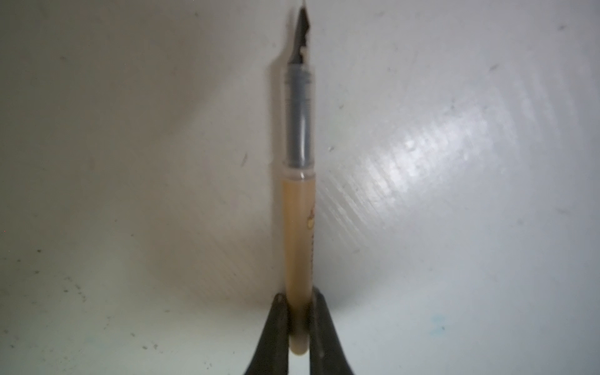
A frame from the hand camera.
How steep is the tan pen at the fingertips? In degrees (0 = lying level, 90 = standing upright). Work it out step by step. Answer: Ends: upper x=298, y=6; lower x=299, y=354
Axis, lower to upper (right, down, forward): (0.00, -0.96, -0.29)
Up: (-0.05, 0.35, -0.94)
Result: 4°
